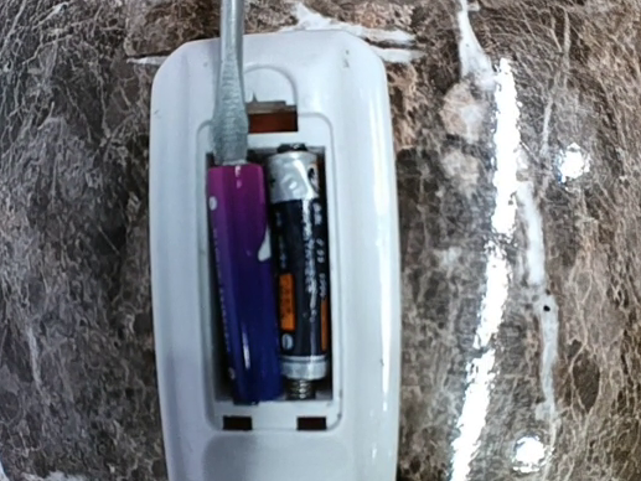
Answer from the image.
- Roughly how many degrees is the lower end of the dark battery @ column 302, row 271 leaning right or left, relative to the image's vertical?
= right by 2°
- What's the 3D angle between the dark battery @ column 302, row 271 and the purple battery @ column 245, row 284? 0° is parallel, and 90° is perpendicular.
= 3°
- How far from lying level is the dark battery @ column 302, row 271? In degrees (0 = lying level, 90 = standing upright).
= 2°
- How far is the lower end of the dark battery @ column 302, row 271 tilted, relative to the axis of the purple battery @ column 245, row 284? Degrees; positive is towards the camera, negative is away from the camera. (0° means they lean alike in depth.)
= 2
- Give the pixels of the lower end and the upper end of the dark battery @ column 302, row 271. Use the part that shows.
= column 306, row 398 and column 296, row 145
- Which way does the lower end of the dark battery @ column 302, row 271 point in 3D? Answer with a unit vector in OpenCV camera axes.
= x=0.04, y=1.00, z=-0.05
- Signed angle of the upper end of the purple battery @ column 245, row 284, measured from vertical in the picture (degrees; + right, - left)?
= -5
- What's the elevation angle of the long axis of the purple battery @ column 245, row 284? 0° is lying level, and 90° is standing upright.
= 0°
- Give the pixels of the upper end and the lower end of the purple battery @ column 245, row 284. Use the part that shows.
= column 235, row 165 and column 257, row 402
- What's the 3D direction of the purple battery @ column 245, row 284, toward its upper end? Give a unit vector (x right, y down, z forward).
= x=-0.08, y=-1.00, z=0.02
